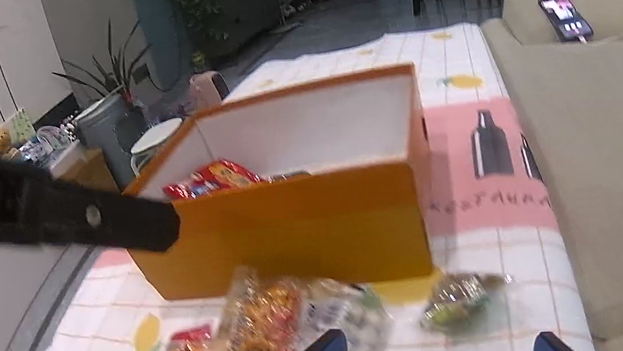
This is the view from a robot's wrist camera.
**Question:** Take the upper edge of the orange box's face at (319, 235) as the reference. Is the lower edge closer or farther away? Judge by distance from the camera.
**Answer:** farther away

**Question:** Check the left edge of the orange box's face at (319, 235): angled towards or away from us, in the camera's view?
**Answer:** away

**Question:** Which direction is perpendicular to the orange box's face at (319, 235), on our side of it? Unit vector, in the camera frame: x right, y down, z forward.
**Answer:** (-0.20, 0.55, -0.81)

